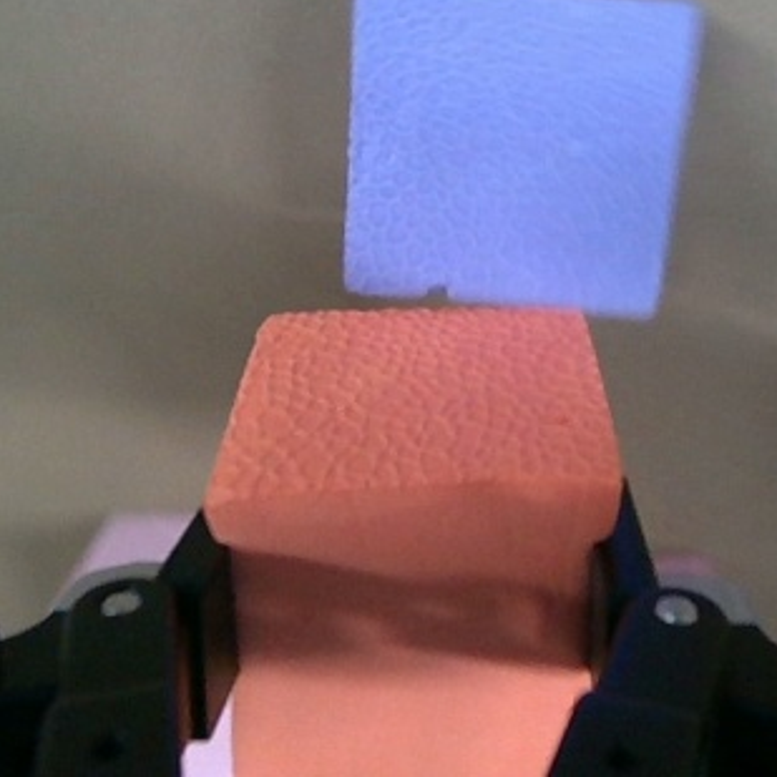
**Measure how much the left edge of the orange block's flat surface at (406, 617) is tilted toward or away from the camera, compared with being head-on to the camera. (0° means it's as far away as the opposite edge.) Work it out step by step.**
Normal (right, down, forward): [-0.02, 0.46, -0.89]
Result: 0 deg.

